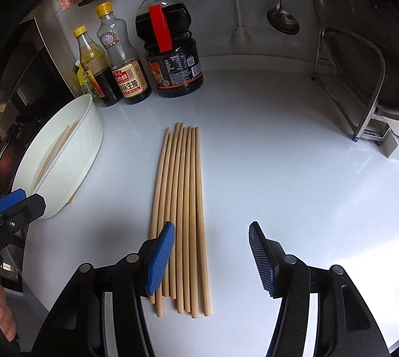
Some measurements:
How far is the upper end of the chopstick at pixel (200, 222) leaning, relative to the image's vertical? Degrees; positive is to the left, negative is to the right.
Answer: 3
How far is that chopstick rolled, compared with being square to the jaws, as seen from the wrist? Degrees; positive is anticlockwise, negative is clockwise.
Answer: 6
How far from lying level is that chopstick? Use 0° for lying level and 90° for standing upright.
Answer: 0°
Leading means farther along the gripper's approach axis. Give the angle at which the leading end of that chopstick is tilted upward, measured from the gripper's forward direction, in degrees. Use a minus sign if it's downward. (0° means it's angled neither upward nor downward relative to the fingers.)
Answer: 46
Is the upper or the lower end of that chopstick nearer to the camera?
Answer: lower
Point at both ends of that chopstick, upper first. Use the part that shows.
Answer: (196, 127) and (207, 316)
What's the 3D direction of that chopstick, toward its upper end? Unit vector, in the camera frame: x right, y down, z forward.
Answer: x=-0.04, y=-0.84, z=0.54
